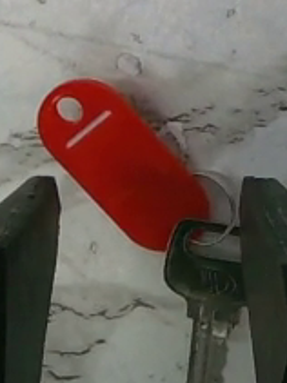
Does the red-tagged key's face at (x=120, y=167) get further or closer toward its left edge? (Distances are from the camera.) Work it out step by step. Normal (right, down, forward): (-0.15, 0.39, -0.91)
Result: Further
